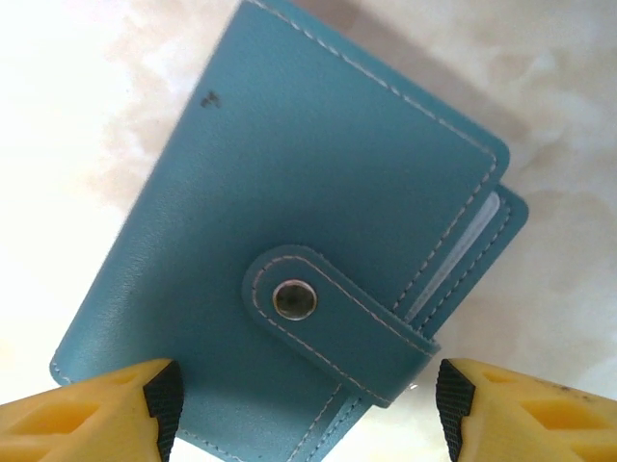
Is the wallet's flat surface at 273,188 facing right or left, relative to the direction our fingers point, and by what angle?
left by 5°
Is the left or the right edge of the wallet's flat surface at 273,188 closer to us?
right
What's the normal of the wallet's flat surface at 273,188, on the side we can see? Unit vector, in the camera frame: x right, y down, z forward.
x=-0.08, y=0.24, z=-0.97
